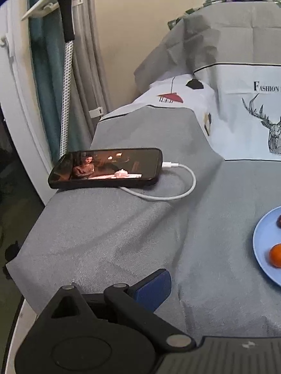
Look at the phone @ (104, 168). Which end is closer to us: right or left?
the right end
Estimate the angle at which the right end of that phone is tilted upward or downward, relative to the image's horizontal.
upward by 2 deg
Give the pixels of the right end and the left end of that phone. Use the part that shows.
(162, 167) and (48, 172)
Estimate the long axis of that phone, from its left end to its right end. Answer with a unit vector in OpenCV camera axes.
x=0.99, y=0.00, z=-0.16
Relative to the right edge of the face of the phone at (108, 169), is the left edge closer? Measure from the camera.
no
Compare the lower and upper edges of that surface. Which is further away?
the upper edge
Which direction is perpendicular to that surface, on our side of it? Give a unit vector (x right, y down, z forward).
x=-0.11, y=-0.76, z=-0.64
